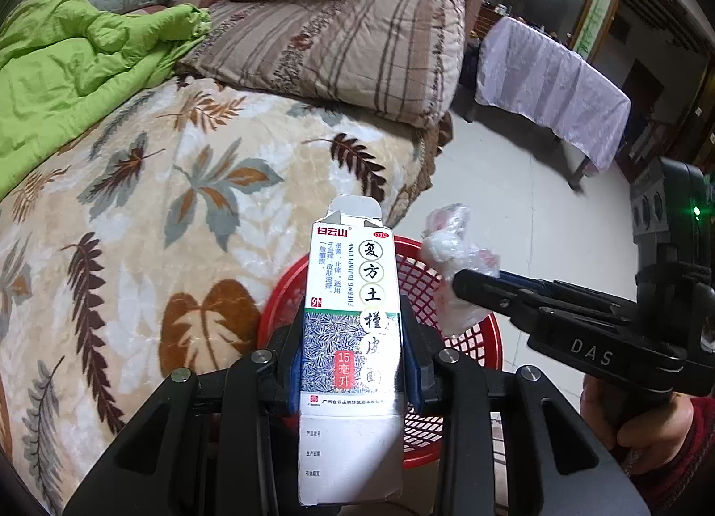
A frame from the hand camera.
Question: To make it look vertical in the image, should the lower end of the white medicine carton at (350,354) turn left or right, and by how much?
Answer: turn it 2° right

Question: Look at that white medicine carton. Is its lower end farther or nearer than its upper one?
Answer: nearer

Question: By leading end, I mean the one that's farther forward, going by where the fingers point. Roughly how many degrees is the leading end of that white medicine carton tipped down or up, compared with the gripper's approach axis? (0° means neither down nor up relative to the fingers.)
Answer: 40° up

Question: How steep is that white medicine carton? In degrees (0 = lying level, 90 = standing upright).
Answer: 4°

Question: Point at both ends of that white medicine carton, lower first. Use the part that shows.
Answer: (346,508) and (355,195)

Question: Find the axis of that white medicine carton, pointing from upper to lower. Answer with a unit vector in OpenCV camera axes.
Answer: [-0.02, 0.87, -0.50]

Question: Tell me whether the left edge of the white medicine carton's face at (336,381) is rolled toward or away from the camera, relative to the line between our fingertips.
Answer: toward the camera

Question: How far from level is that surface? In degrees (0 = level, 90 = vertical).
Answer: 4°

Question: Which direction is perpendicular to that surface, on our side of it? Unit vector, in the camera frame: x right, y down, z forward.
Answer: [0.18, -0.49, -0.86]

